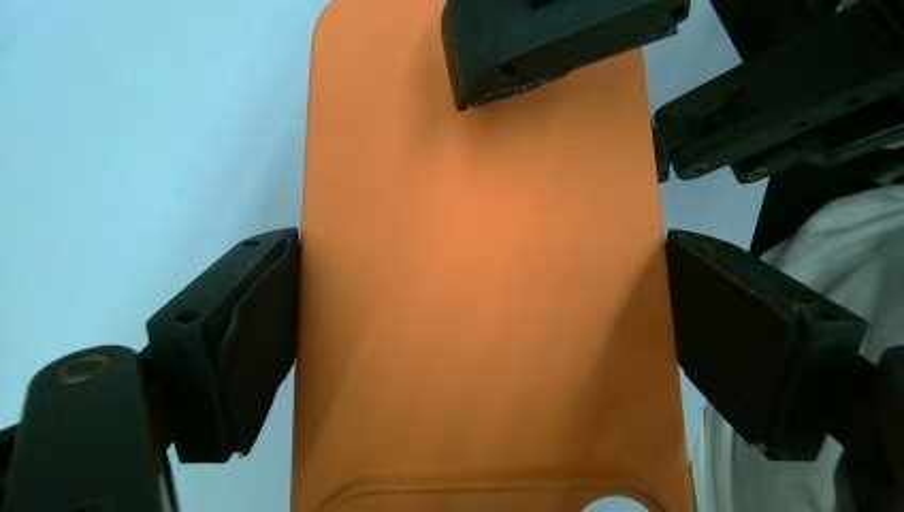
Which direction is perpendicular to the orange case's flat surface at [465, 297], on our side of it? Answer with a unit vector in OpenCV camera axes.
x=0.04, y=-0.18, z=-0.98
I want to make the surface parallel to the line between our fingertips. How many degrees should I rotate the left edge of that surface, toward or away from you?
turn it away from me by 2°
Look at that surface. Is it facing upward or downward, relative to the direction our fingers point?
up
